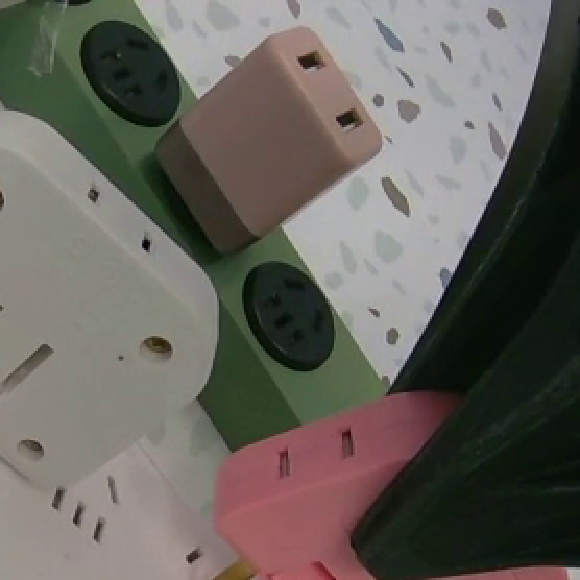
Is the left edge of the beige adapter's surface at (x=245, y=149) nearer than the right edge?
no
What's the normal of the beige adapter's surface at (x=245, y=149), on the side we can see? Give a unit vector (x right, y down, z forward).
x=-0.38, y=0.30, z=-0.88
